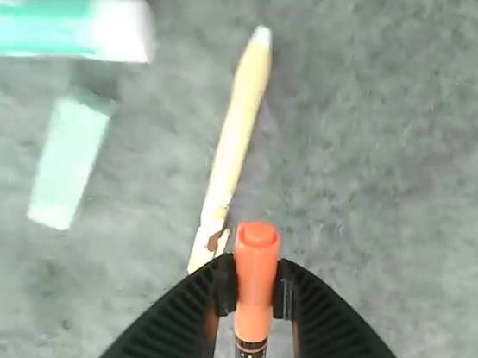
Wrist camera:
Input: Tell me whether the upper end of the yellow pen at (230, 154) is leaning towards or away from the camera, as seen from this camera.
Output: Towards.
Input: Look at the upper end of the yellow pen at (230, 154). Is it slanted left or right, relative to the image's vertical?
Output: Right.
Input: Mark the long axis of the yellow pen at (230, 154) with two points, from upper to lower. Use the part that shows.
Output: (265, 27) and (197, 274)
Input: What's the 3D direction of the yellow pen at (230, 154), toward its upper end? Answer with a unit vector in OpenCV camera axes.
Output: x=0.25, y=-0.84, z=-0.48
